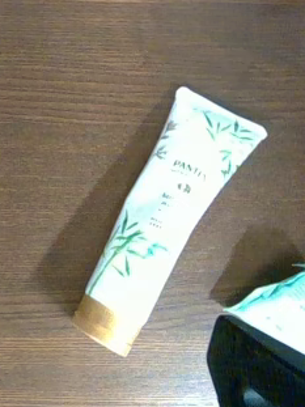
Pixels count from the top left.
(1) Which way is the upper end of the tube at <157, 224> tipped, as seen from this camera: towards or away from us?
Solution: Away from us
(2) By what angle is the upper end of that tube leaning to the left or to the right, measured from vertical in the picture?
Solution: To the right by 28 degrees
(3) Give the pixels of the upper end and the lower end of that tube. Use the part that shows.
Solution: <222, 101> and <95, 340>
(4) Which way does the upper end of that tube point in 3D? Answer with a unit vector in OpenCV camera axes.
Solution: x=0.44, y=-0.85, z=0.30
